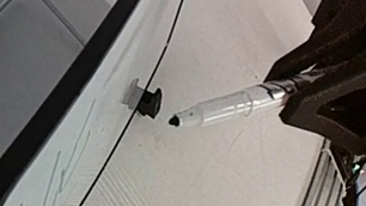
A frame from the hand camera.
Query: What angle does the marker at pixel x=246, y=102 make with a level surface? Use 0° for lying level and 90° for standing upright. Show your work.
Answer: Ends: right x=323, y=75; left x=169, y=125
Axis, left to right (right, down, forward): [0.87, -0.22, 0.45]
Up: [0.72, -0.29, -0.63]
Result: 24°.
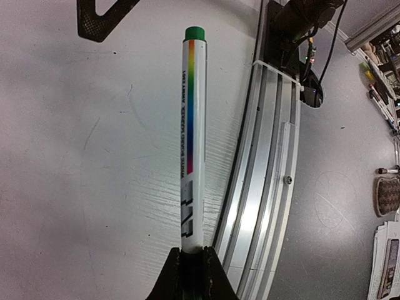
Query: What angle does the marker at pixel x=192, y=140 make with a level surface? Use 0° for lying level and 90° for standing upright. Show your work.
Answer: Ends: lower x=191, y=254; upper x=194, y=27
Axis, upper to lower (right, down, forward): [-0.02, 1.00, 0.04]
Up: [0.30, -0.24, -0.92]
Result: 17°.
